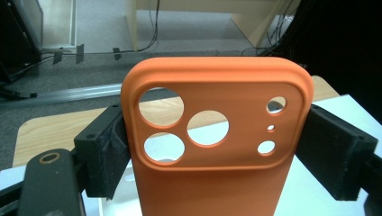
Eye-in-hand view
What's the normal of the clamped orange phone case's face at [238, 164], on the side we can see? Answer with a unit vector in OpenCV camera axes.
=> [0.03, 0.45, -0.89]
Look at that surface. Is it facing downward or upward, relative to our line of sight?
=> Downward
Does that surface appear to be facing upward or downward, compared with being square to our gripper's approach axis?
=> Downward
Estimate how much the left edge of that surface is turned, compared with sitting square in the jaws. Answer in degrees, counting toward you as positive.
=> 1
